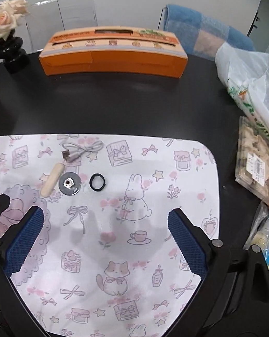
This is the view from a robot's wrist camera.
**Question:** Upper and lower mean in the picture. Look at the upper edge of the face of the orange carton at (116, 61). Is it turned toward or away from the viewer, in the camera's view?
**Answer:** Toward the viewer

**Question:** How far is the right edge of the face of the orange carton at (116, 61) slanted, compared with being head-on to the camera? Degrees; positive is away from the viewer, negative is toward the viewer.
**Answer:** -2

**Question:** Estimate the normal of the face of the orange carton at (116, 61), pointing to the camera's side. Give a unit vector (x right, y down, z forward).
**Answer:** (-0.02, 0.95, -0.30)

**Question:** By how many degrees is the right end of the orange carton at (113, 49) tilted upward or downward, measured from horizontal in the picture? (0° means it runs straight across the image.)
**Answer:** 0 deg

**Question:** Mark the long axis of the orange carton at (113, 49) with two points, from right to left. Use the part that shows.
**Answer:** (187, 57) and (39, 57)

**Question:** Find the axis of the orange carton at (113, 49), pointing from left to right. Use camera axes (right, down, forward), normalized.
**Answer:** (0.99, 0.05, 0.09)

